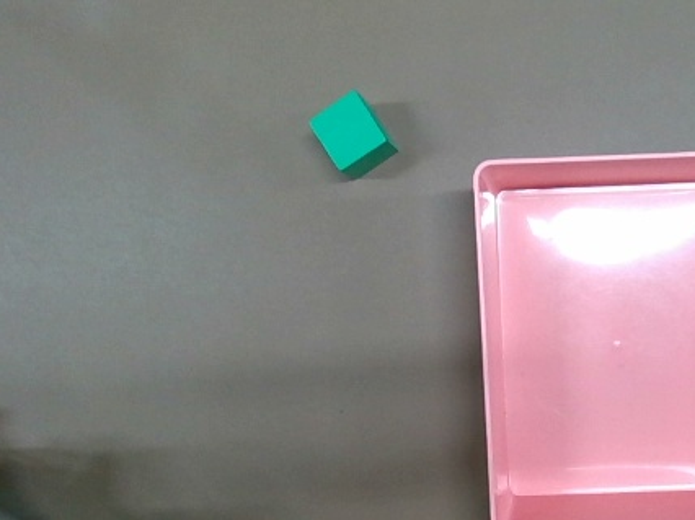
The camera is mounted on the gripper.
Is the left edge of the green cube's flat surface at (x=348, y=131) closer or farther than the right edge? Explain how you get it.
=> Normal (right, down, forward): [-0.31, 0.02, -0.95]
Result: farther
